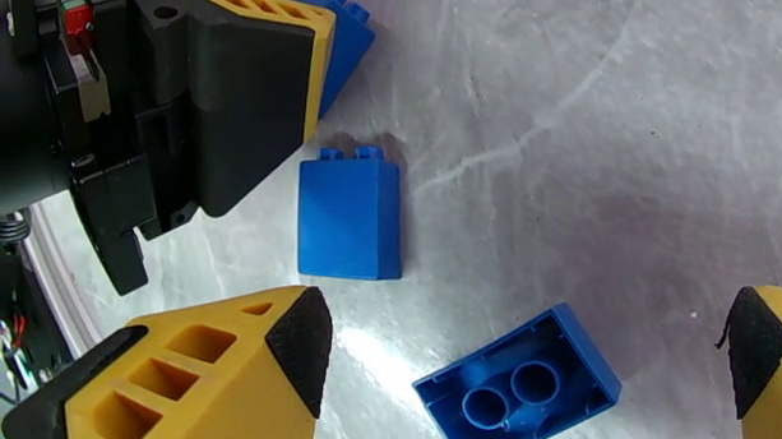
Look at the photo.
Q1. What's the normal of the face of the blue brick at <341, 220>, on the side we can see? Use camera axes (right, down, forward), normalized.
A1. [-0.46, -0.05, -0.88]

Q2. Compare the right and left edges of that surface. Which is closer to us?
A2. right

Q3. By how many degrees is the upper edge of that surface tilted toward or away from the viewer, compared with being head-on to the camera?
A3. away by 4°

